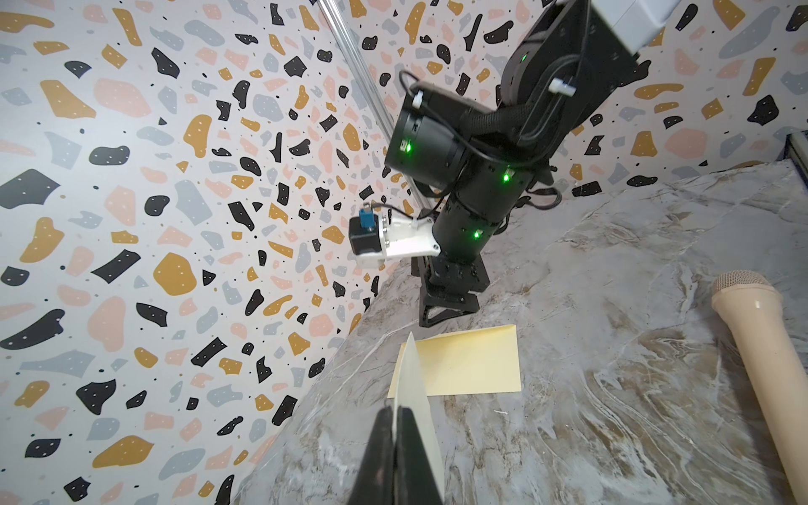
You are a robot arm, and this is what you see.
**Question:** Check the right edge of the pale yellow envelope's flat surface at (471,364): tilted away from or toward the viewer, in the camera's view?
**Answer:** Toward.

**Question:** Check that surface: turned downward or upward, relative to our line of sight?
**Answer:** Up.

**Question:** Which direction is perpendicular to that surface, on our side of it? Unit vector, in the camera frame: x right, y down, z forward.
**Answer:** (-0.47, -0.77, -0.44)

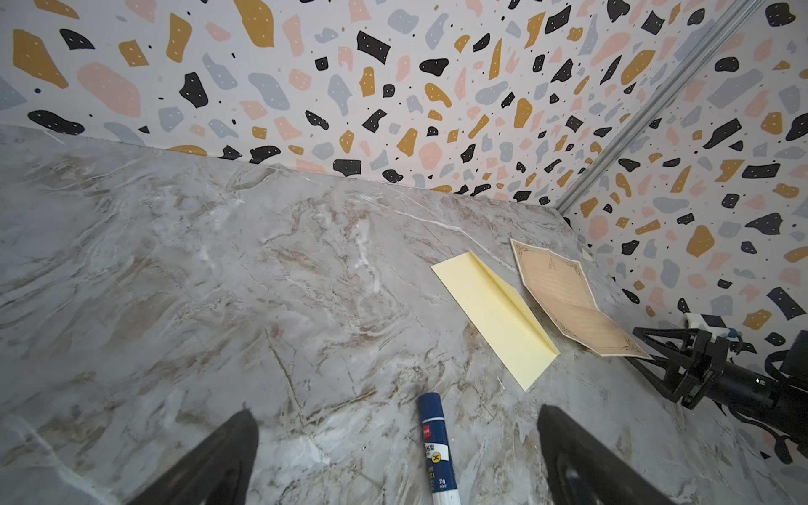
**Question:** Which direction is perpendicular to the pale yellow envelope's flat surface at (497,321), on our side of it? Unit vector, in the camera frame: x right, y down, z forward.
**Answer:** (0.37, -0.65, -0.66)

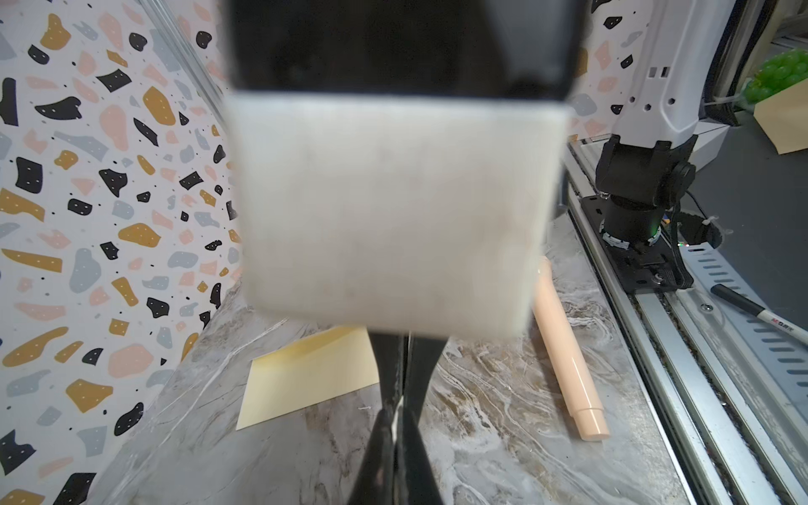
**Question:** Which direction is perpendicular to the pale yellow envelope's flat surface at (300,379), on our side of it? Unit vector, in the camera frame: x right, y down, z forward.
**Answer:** (-0.27, -0.73, -0.63)

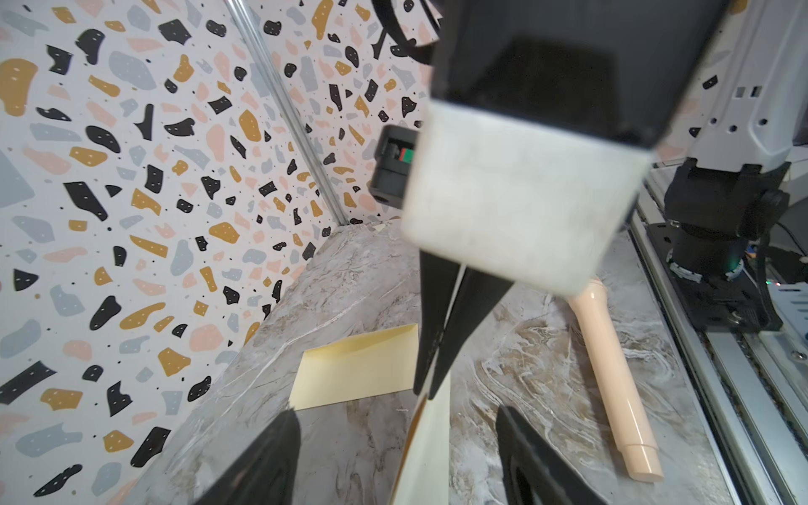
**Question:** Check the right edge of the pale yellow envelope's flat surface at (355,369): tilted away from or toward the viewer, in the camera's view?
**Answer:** Toward.

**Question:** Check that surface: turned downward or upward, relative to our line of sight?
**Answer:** Up.

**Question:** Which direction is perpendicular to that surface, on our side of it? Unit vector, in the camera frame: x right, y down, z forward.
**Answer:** (-0.31, -0.78, -0.54)

